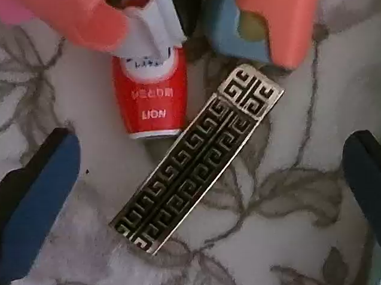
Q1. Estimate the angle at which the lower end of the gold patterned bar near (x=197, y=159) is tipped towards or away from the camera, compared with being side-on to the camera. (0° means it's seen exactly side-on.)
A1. Away from the camera by 6°.

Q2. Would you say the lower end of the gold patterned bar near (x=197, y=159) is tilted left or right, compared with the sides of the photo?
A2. Left.

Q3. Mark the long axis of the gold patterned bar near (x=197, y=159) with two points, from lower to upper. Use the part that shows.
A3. (x=132, y=243) and (x=259, y=71)

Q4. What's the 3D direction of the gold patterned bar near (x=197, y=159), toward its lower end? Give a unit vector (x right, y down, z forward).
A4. [-0.59, 0.81, 0.07]

